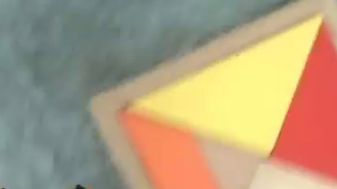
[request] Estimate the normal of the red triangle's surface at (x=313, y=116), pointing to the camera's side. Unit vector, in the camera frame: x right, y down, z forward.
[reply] x=0.27, y=-0.07, z=-0.96
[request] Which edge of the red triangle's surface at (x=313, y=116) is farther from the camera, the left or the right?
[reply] Right
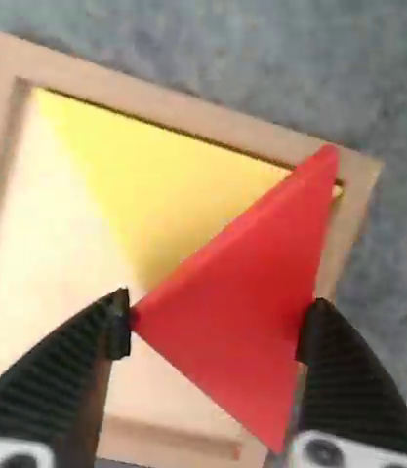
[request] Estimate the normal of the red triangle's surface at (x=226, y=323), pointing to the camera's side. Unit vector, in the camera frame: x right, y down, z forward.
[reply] x=0.16, y=0.32, z=-0.93
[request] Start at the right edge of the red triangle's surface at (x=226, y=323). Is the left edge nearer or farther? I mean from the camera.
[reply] Nearer
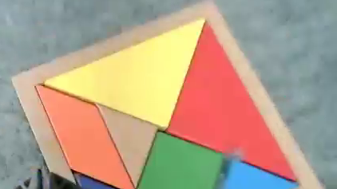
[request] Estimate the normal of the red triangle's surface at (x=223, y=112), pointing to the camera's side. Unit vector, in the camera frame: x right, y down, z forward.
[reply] x=0.22, y=-0.37, z=-0.90
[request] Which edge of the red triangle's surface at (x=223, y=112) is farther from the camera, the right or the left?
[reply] Right
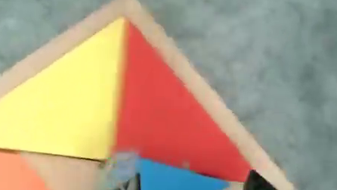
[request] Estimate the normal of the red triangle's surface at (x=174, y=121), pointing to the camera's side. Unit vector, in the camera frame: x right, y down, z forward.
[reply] x=0.10, y=-0.31, z=-0.94
